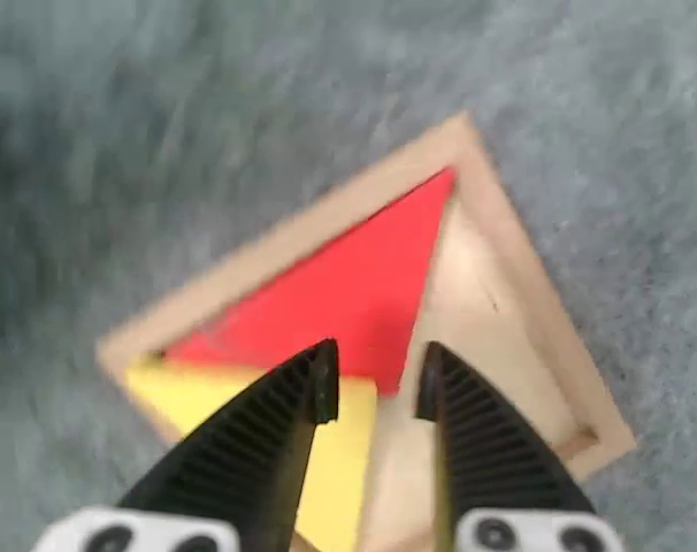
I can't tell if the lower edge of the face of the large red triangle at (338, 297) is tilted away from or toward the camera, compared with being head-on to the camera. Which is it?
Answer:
away
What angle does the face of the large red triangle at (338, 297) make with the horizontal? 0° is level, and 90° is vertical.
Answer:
3 deg
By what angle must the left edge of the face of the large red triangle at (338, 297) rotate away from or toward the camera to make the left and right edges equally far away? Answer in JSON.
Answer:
{"turn": "away", "degrees": 1}
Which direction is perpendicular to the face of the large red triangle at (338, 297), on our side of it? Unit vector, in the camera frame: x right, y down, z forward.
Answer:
[0.04, 0.26, -0.96]
